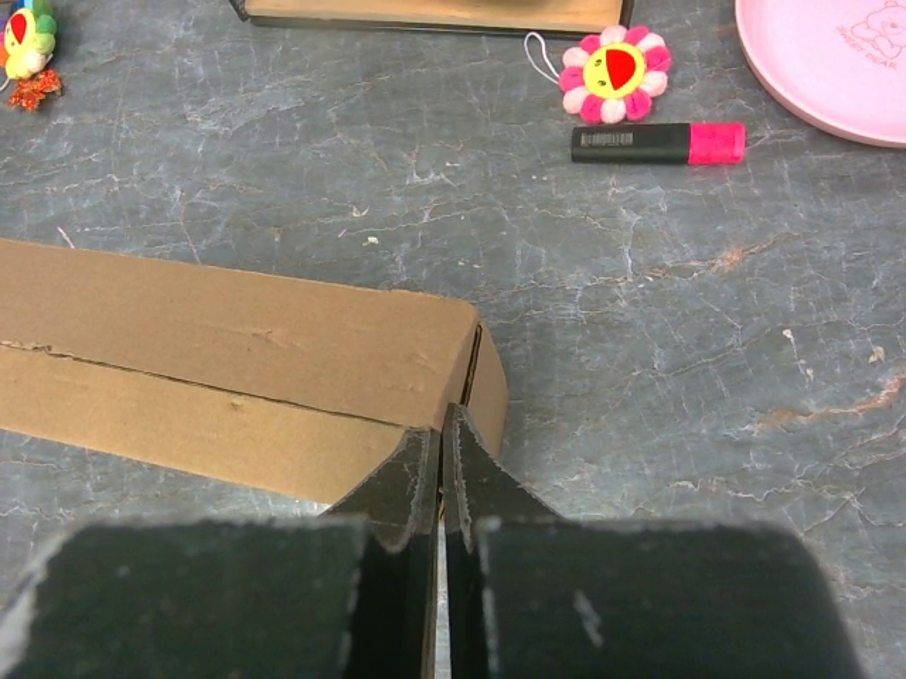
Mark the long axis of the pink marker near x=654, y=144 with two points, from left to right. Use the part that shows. x=571, y=147 and x=746, y=141
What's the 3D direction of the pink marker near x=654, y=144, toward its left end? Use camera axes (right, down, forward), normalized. [-0.97, -0.04, 0.22]
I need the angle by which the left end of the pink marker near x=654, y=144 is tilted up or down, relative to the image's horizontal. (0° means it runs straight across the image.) down by 2 degrees
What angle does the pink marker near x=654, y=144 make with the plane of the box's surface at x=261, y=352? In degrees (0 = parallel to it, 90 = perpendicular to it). 4 degrees
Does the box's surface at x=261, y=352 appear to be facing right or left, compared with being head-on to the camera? left
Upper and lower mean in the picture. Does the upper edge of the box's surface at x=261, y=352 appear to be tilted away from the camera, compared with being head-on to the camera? yes
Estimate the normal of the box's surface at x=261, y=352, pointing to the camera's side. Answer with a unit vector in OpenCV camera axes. [-0.07, -0.69, -0.72]
